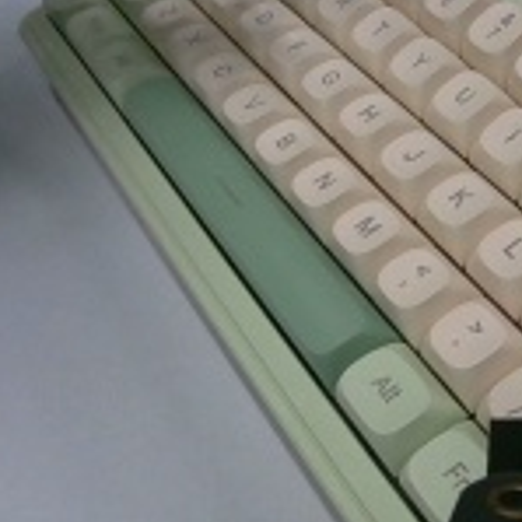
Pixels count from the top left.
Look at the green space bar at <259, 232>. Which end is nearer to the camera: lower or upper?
Lower.
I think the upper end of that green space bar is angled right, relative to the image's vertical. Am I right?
No.
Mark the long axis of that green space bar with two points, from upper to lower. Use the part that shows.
<141, 83> and <364, 364>
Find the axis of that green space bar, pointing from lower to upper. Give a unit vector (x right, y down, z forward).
[-0.41, -0.57, 0.72]
